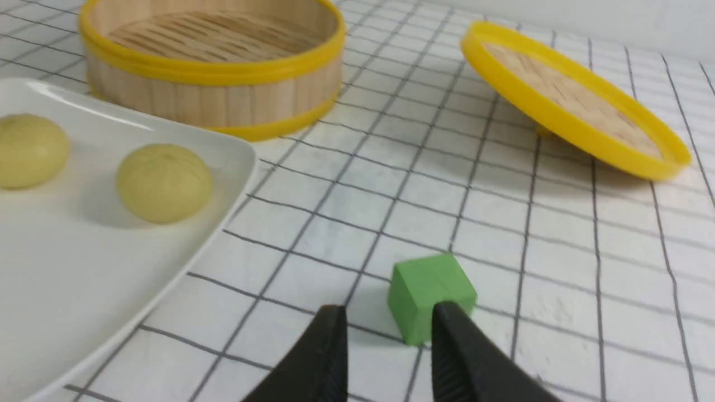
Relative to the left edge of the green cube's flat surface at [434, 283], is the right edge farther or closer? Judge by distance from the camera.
Farther
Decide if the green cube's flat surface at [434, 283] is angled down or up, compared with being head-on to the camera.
Up
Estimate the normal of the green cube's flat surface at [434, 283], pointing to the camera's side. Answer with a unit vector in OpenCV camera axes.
(0.07, -0.77, -0.64)
